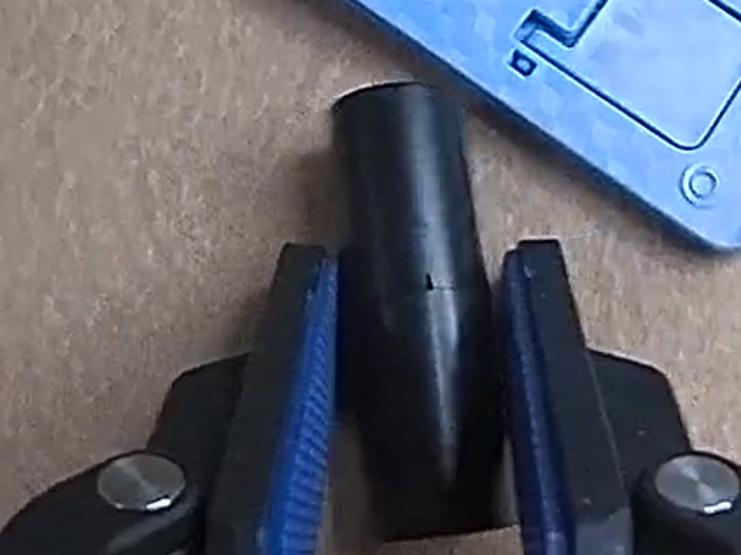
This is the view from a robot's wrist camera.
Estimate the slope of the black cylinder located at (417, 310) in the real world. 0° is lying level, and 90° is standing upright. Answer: 3°
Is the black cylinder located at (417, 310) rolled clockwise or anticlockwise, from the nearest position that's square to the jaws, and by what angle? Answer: anticlockwise by 6°
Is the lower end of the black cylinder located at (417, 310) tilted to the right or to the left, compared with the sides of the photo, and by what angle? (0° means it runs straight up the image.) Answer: right by 4°
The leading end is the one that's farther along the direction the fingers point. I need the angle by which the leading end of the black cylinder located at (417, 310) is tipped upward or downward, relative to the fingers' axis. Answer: up by 50°
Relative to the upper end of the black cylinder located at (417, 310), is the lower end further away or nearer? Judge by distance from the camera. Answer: nearer
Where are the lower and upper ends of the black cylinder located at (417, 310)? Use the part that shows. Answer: (435, 538) and (400, 82)
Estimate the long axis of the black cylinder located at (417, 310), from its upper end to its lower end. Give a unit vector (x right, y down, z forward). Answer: (0.06, 0.98, -0.19)
